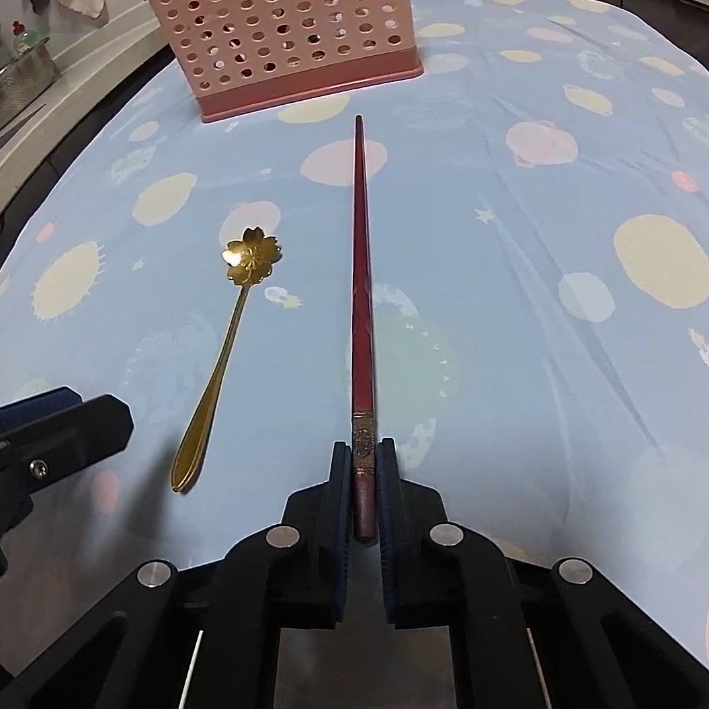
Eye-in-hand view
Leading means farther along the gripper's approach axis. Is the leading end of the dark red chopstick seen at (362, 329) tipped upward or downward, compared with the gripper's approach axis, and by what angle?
43° up.
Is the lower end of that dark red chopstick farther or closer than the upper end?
Closer.
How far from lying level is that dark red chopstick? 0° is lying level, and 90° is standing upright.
3°.
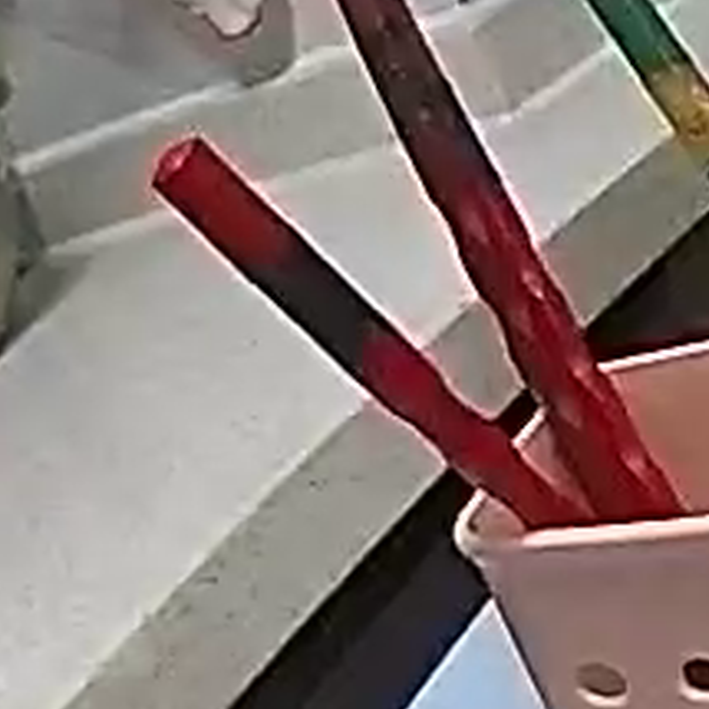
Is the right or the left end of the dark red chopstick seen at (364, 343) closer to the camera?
Left.
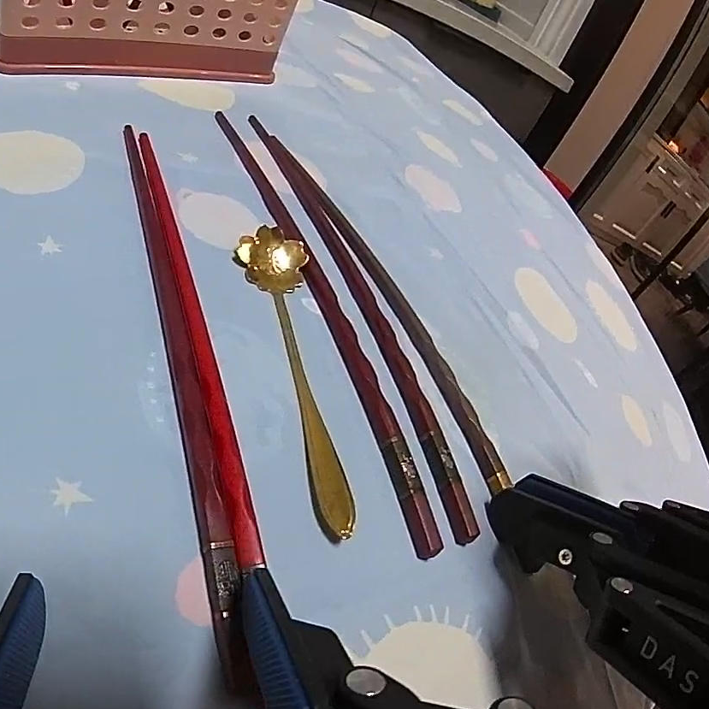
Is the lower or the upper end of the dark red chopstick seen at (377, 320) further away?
Upper.
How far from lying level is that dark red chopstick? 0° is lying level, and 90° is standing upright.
1°.
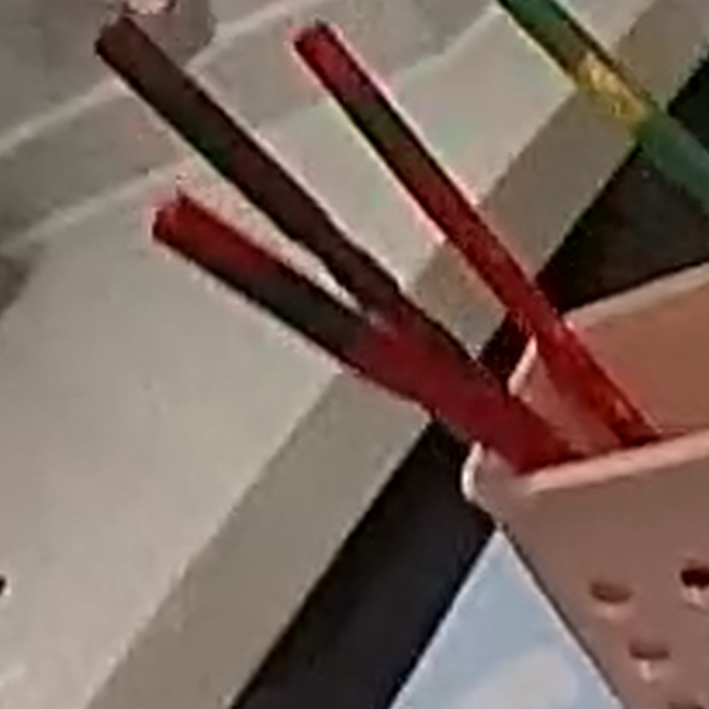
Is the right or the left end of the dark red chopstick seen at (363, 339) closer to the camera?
Left.
